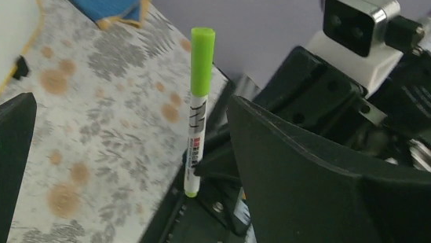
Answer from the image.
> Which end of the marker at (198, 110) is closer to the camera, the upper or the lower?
The upper end
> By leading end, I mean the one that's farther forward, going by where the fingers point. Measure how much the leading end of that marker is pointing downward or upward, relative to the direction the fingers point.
Upward by 75°
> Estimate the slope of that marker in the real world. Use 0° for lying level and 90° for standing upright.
52°
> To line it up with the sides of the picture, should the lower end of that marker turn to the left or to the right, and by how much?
Turn it to the right by 5°
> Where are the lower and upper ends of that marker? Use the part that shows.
(189, 197) and (205, 27)
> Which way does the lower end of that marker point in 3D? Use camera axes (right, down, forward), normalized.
(-0.11, 0.70, 0.71)
